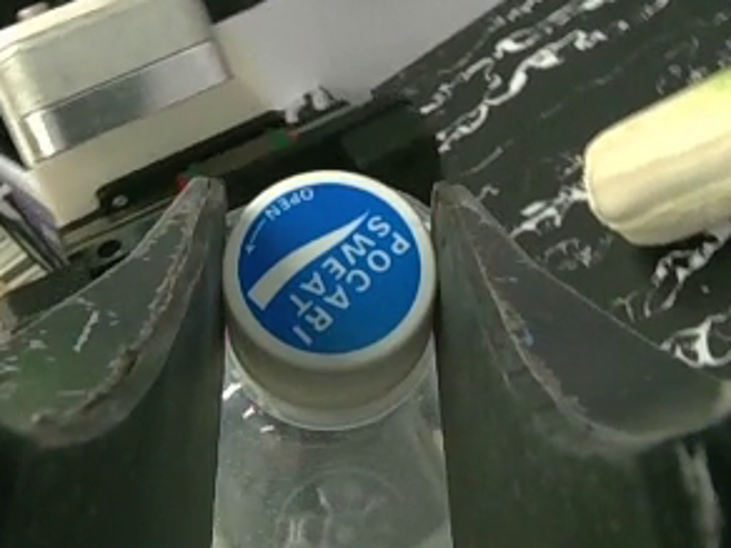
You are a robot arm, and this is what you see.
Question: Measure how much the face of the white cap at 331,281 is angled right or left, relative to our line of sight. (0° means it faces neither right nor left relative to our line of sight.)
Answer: 1 degree right.

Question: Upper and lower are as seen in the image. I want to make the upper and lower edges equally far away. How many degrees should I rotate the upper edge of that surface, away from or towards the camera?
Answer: Turn it 17 degrees towards the camera.

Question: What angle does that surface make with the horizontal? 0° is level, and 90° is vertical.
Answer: 42 degrees.

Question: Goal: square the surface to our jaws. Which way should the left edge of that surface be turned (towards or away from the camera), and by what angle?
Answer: Turn it 3 degrees away from the camera.

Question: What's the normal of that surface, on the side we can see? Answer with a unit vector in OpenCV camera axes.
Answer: [0.05, -0.30, -0.95]

